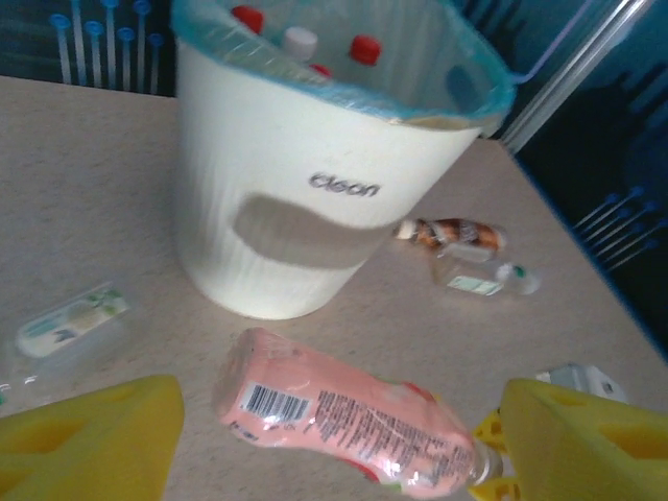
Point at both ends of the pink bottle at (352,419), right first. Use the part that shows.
(498,475) and (222,368)
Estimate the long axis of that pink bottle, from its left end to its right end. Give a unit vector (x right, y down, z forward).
[0.85, 0.44, 0.27]
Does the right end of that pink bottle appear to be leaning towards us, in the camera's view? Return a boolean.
False
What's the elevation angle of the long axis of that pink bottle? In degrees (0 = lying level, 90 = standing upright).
8 degrees
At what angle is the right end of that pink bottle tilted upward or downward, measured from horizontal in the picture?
21 degrees downward
